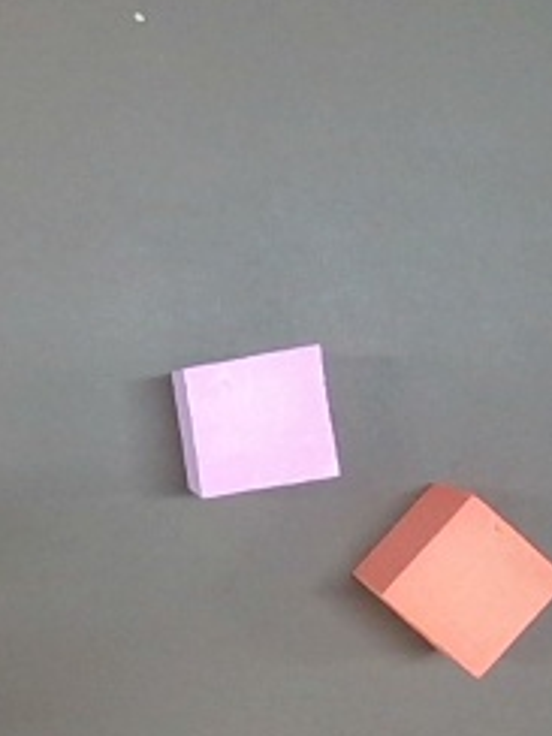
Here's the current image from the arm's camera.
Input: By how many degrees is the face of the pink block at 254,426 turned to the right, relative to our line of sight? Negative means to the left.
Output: 8
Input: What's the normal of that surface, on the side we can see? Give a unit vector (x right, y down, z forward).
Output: x=0.15, y=-0.01, z=-0.99
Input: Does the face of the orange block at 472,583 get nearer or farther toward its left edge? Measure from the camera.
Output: Nearer
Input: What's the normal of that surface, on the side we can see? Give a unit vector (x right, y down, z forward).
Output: x=0.13, y=-0.01, z=-0.99
